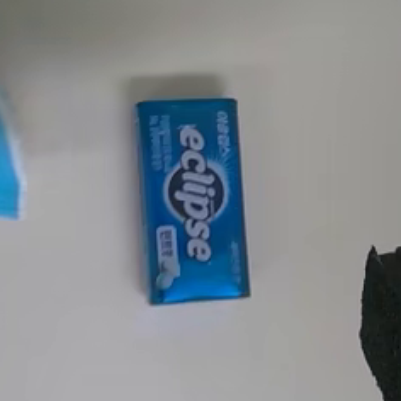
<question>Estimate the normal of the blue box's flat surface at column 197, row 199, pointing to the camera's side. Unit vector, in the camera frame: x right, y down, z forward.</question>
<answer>(0.16, -0.06, -0.99)</answer>
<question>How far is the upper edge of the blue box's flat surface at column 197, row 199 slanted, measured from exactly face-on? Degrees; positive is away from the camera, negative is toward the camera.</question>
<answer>4</answer>
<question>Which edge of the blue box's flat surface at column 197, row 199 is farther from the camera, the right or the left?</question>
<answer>right</answer>
